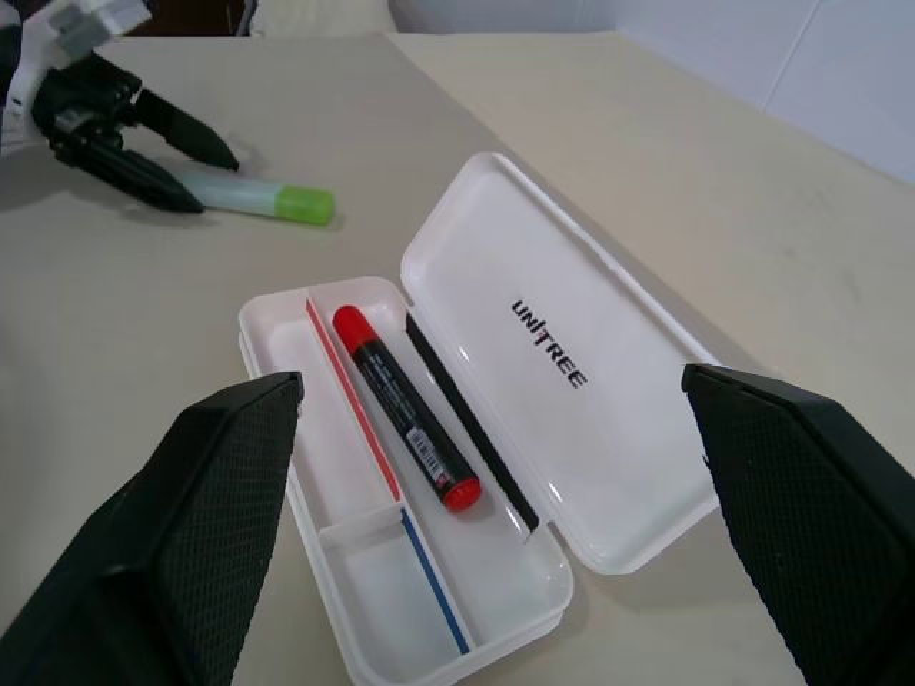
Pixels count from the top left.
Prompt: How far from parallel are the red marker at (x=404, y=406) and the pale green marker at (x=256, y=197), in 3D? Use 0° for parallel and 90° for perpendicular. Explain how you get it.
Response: Ends: upper (x=338, y=309); lower (x=471, y=505)
Axis, lower to upper (right, down, forward): x=-0.53, y=-0.64, z=0.55
Other ends: right (x=333, y=211); left (x=171, y=182)
Other axis, left to right: x=0.98, y=0.18, z=0.02
Result: 51 degrees

